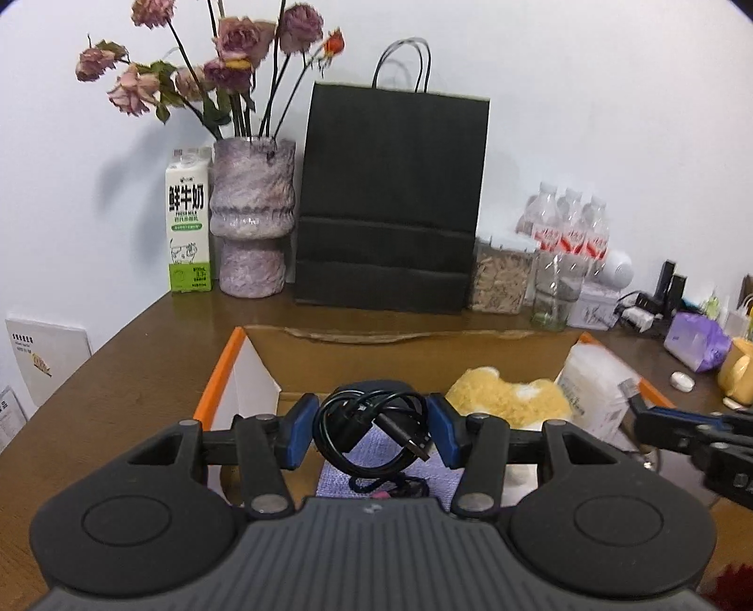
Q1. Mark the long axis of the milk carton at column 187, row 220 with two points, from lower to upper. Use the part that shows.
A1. column 193, row 292 and column 187, row 148

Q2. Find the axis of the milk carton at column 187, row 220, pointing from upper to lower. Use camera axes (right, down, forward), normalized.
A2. x=-0.06, y=0.94, z=0.34

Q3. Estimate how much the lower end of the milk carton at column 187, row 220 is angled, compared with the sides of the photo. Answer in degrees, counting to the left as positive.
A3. -2

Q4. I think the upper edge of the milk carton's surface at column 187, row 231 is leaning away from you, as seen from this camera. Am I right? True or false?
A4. false

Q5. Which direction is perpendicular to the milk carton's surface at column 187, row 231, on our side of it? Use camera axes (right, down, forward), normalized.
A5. x=0.28, y=0.35, z=-0.89

